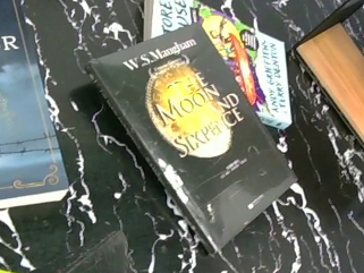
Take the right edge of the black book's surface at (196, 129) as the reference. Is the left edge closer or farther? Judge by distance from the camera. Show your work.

Normal (right, down, forward): [0.47, -0.35, -0.81]
Result: Closer.

